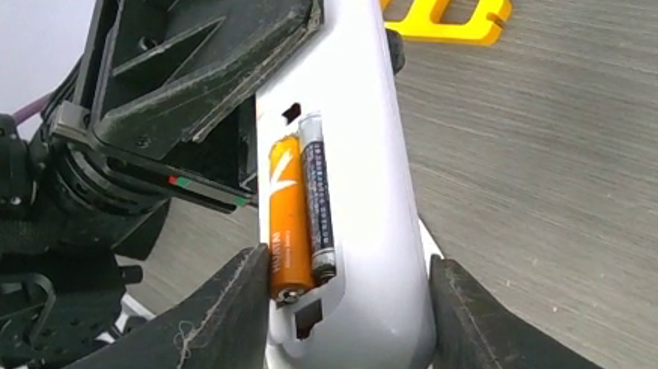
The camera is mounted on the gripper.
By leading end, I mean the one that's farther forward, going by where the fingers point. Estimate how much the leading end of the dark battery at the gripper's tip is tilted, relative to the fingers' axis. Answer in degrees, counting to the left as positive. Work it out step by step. Ends: upper (309, 113); lower (327, 283)
Axis, lower to upper (right, down, forward): [-0.09, -0.84, 0.53]
Fingers: [0.04, -0.76, 0.65]
Result: 7
